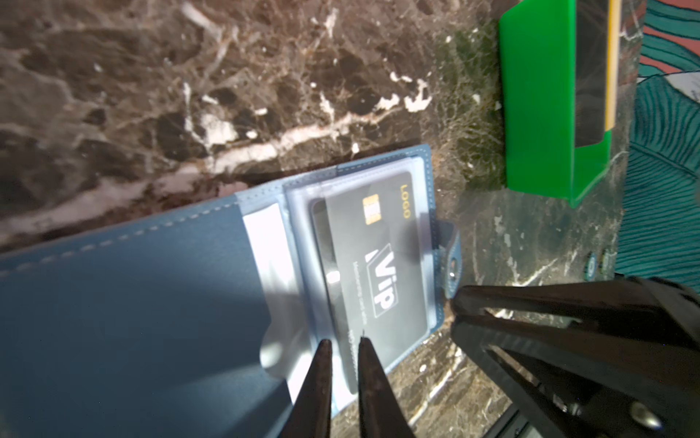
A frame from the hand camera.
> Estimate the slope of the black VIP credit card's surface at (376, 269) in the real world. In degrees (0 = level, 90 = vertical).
1°
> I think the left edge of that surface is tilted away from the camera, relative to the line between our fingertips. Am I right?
no
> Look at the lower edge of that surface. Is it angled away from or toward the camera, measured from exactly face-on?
away
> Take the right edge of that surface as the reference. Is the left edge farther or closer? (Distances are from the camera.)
closer
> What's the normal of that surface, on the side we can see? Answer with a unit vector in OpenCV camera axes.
[0.57, 0.13, -0.81]
